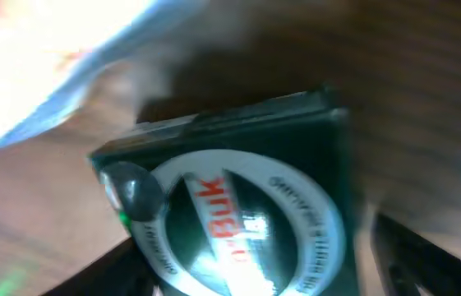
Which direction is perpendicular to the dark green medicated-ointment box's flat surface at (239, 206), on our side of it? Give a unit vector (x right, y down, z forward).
x=-0.21, y=0.37, z=-0.90
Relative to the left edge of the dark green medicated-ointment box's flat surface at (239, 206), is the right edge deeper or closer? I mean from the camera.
closer
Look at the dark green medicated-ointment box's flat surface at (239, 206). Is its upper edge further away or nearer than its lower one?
nearer
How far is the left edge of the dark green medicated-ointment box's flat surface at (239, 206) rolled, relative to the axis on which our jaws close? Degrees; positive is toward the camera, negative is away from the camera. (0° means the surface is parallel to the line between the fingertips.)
-6
